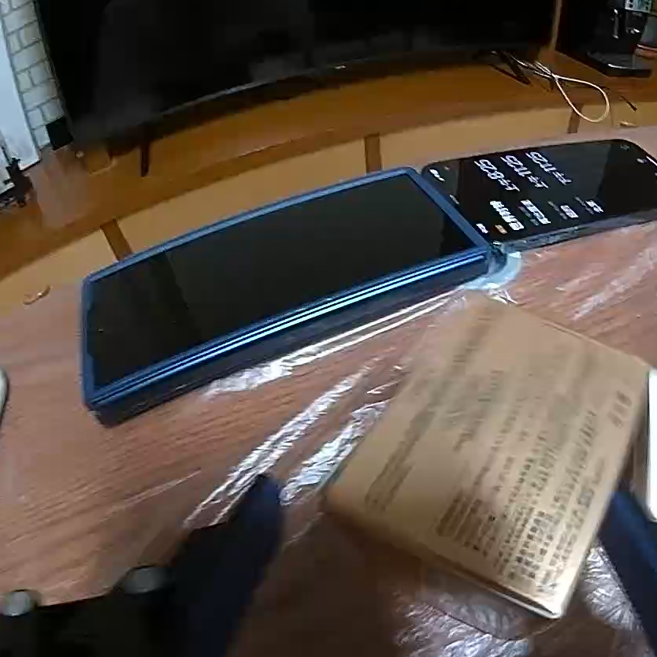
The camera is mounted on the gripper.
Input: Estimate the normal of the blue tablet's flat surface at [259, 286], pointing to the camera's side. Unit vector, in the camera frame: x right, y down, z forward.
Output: [-0.11, -0.63, -0.77]
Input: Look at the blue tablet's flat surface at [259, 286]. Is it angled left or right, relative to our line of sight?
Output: Left
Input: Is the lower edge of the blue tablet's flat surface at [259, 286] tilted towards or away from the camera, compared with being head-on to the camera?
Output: Towards the camera
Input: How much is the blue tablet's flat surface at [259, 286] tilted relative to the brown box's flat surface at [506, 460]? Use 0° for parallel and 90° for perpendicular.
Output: 2 deg
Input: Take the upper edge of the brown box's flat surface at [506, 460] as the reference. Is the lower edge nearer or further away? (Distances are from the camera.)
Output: Nearer
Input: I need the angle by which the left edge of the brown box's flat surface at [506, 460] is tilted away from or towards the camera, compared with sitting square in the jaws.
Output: 1 deg towards the camera
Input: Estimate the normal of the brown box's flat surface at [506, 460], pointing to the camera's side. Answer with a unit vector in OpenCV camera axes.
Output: [-0.14, -0.63, -0.76]
